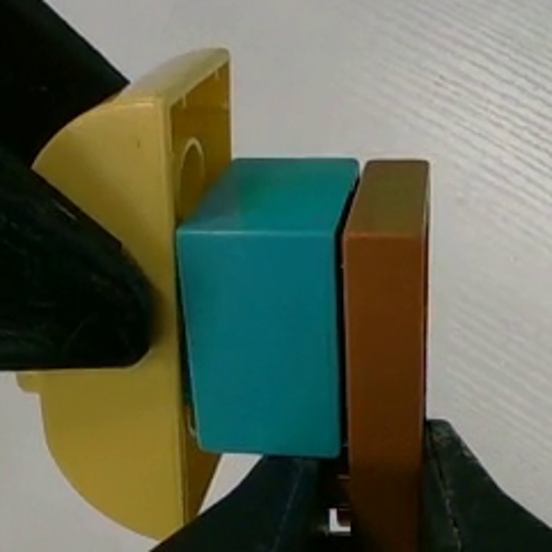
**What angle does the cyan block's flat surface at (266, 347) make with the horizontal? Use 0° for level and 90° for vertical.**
38°

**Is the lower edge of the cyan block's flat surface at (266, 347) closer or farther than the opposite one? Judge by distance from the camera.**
farther

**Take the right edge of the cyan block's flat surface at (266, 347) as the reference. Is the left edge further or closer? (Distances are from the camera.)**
further

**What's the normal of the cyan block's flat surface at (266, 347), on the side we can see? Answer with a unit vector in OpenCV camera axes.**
[-0.18, 0.34, -0.92]

